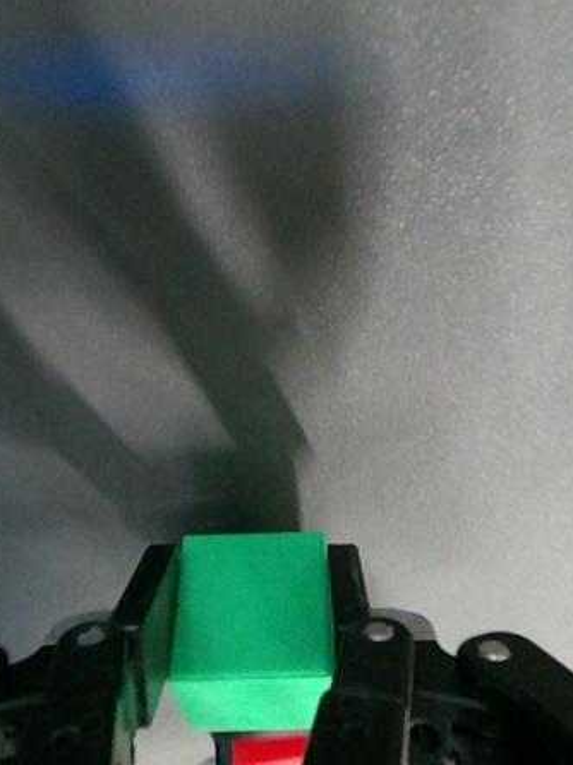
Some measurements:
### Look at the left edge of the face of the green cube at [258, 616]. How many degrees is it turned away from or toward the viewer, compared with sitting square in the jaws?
2° away from the viewer

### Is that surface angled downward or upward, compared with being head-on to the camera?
Upward

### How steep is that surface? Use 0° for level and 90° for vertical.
89°

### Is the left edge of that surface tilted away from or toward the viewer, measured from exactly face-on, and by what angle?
6° away from the viewer

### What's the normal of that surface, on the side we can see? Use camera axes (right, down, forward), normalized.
[-0.07, -0.69, -0.72]

